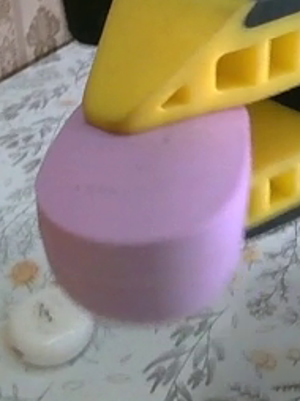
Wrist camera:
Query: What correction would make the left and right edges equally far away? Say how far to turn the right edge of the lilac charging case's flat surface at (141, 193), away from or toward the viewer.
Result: Turn it 4 degrees away from the viewer.
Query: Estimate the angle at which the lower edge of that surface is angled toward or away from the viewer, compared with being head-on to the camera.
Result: 45 degrees toward the viewer.
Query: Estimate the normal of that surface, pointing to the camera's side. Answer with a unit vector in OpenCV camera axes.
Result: x=-0.04, y=-0.70, z=-0.71
